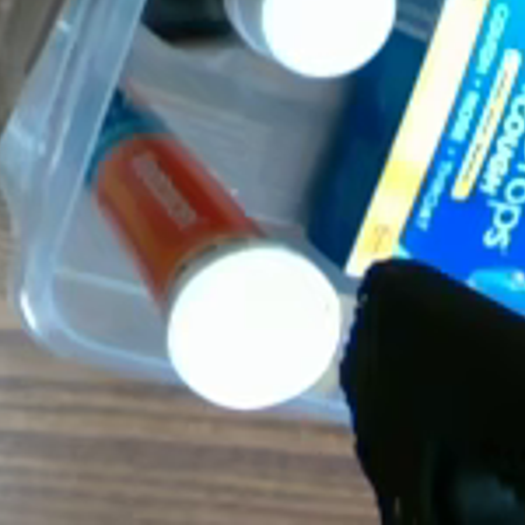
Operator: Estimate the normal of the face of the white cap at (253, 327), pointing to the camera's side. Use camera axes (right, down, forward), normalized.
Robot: x=0.34, y=0.42, z=-0.84
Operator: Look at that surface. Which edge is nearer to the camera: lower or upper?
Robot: Upper
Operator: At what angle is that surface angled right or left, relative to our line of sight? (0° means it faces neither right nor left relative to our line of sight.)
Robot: Right by 22°
